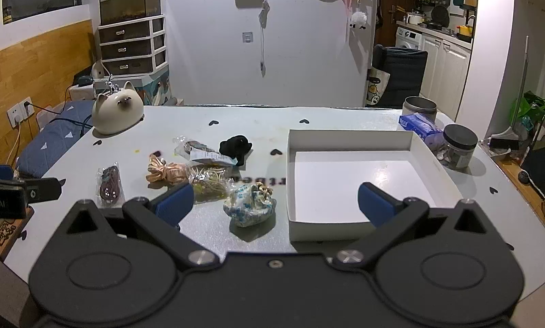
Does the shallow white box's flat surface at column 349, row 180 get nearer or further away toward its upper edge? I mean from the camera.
further away
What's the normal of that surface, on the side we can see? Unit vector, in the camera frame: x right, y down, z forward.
x=-0.01, y=-0.79, z=-0.61
